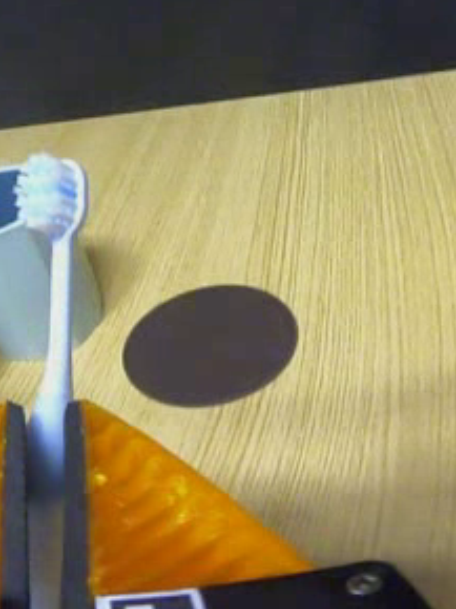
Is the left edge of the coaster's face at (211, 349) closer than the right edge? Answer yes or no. no
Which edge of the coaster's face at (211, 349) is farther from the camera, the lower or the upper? upper
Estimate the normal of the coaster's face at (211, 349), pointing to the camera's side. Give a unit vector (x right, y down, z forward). x=-0.15, y=-0.70, z=-0.70
